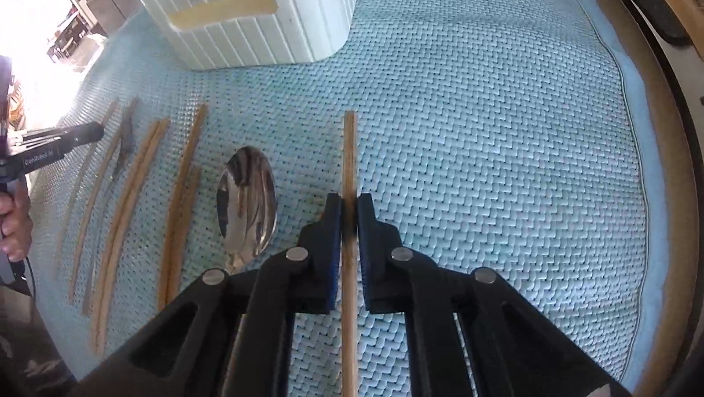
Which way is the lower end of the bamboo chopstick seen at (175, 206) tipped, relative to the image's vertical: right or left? Left.
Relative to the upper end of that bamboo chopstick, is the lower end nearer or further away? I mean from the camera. Nearer.
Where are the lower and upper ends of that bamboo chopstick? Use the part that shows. (162, 312) and (204, 103)
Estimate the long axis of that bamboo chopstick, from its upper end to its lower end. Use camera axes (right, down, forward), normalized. (-0.02, 0.96, -0.28)
